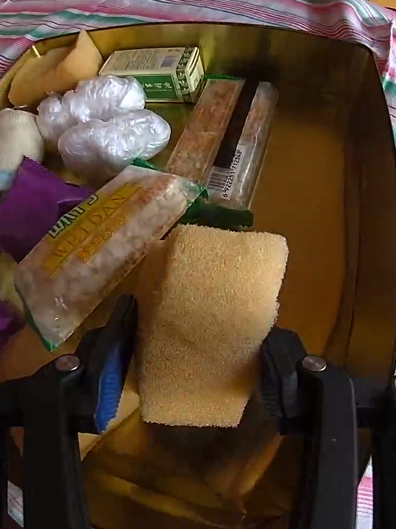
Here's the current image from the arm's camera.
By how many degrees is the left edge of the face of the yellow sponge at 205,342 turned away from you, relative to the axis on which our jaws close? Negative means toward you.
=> 2
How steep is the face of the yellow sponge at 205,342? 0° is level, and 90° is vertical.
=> 28 degrees
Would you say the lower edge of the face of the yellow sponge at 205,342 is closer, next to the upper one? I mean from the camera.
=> no
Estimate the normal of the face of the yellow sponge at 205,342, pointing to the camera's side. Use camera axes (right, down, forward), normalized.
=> [-0.01, 0.18, -0.98]
